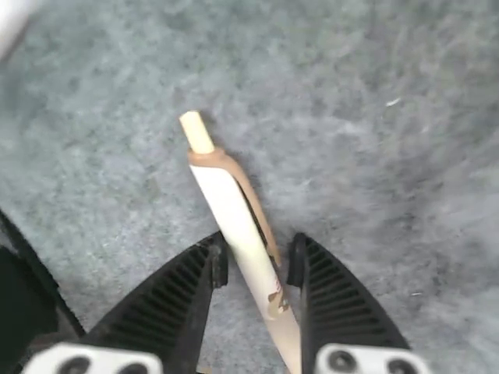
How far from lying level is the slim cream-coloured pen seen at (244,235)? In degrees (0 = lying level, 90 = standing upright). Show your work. Ends: upper (191,110); lower (303,372)
Axis, lower to upper (right, down, forward): (-0.34, -0.86, -0.39)
Up: (-0.03, 0.46, -0.89)
Result: 2°.
